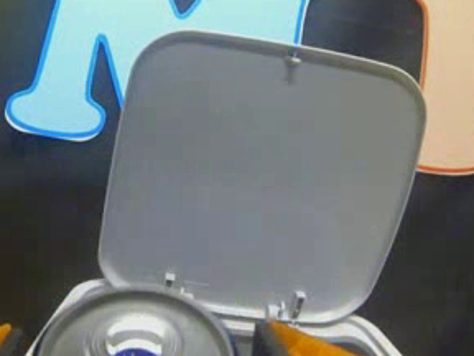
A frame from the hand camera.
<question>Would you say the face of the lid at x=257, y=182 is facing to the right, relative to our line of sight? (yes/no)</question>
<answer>yes</answer>
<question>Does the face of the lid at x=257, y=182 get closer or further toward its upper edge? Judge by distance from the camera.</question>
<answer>closer</answer>
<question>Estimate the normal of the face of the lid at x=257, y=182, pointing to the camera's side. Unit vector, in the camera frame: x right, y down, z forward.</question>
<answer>x=0.15, y=0.27, z=-0.95</answer>
